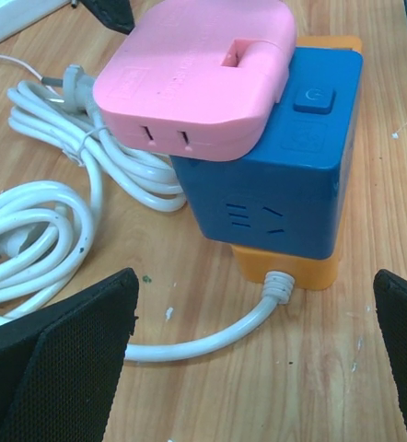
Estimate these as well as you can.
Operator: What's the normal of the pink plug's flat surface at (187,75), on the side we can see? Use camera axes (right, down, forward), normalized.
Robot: x=-0.22, y=-0.53, z=-0.82
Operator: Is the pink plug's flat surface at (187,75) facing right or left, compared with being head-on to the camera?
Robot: left
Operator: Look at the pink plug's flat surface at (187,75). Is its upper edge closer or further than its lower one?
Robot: further
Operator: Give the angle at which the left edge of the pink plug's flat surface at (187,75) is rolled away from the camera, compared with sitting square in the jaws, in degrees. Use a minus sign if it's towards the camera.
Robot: 6
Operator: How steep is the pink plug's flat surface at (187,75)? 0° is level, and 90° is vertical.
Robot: 5°
